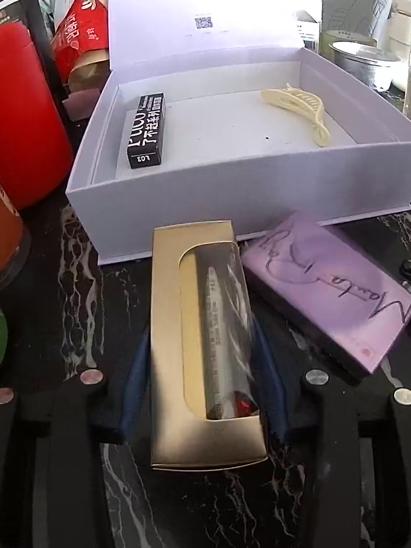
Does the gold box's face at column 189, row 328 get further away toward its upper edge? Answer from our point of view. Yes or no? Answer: Yes.
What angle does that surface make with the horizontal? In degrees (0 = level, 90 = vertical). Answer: 4°.
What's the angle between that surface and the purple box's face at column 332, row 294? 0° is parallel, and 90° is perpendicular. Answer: 5°.
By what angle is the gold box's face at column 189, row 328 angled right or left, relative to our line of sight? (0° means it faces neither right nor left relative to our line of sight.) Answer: 6° left.
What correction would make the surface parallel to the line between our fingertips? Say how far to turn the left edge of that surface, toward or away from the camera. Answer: Turn it 5° toward the camera.
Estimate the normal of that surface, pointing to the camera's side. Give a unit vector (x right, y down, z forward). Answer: x=-0.06, y=-0.58, z=-0.81
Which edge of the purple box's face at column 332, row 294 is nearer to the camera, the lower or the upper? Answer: The lower edge.
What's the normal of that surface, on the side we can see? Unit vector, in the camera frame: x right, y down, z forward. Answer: x=-0.12, y=-0.53, z=-0.84
